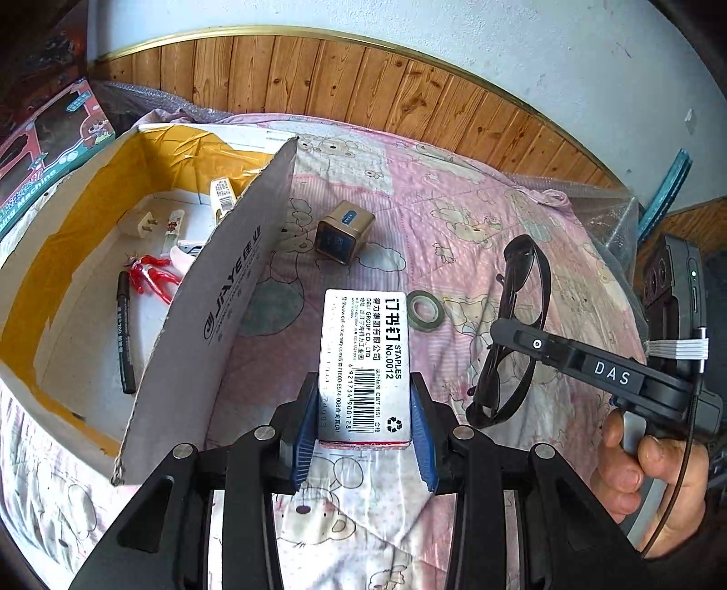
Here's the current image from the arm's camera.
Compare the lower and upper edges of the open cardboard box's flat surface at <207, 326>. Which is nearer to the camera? Upper
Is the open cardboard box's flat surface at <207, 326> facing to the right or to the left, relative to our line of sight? Right
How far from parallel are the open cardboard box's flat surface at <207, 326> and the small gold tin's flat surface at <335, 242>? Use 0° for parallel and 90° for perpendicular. 71 degrees
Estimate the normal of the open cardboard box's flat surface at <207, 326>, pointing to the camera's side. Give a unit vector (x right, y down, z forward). [0.96, 0.25, 0.14]
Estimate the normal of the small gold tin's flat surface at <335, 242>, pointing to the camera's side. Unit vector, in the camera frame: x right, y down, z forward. [-0.41, 0.63, -0.66]
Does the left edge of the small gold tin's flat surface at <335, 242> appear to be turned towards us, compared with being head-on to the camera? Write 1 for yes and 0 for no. 0
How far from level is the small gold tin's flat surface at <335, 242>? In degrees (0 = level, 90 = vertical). 87 degrees
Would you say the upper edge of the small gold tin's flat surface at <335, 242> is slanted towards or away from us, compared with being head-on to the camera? Towards
